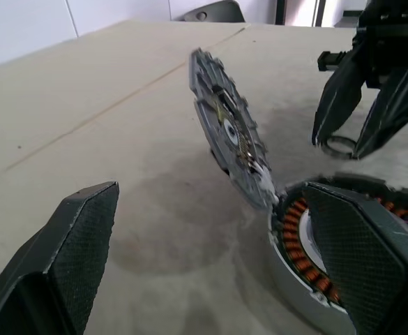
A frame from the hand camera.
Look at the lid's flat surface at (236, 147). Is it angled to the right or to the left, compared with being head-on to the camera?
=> right
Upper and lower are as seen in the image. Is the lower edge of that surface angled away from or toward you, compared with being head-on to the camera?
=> toward
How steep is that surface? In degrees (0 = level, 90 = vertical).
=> 59°
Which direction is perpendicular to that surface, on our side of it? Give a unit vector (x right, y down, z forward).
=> (0.81, -0.41, -0.42)
